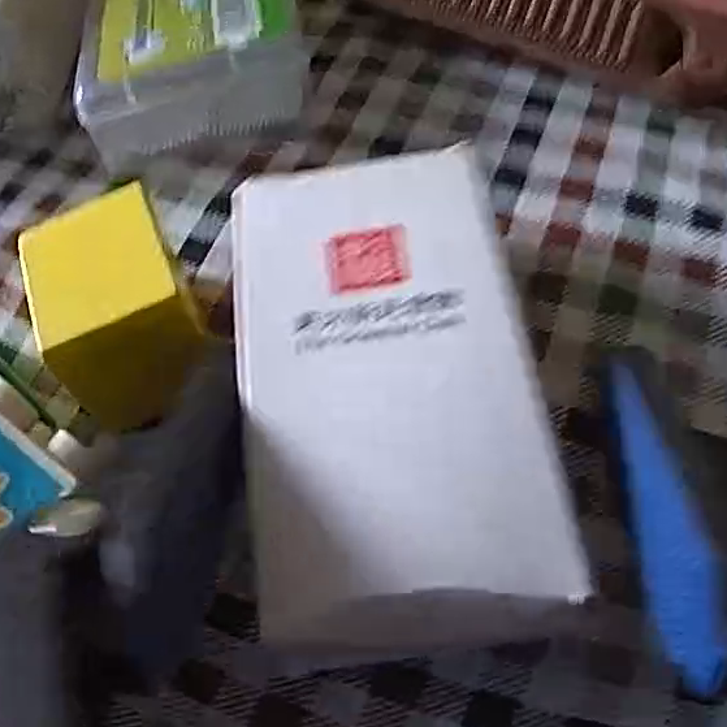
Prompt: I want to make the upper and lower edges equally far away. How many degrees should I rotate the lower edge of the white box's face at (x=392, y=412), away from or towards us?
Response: turn it away from us by 25 degrees

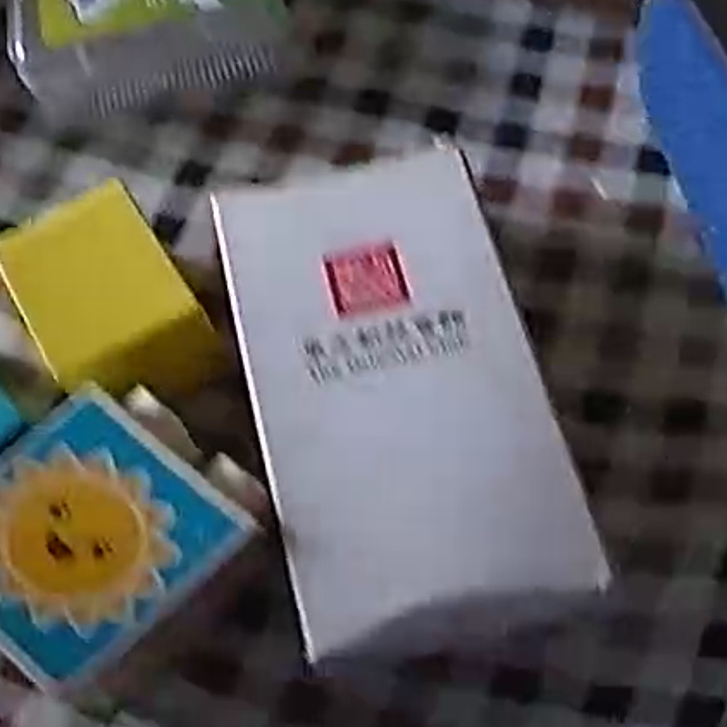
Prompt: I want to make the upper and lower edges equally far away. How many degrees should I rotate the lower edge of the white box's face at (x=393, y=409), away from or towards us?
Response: turn it away from us by 17 degrees

